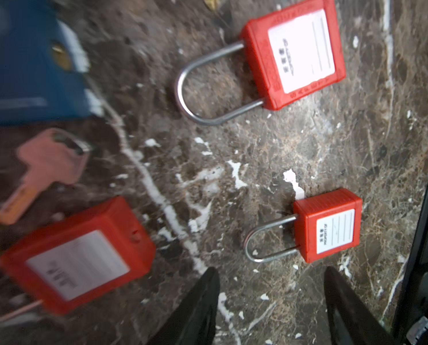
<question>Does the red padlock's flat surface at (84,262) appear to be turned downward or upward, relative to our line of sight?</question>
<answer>Down</answer>
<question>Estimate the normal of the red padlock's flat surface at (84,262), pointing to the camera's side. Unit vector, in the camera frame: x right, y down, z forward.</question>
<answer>(0.04, 0.34, -0.94)</answer>
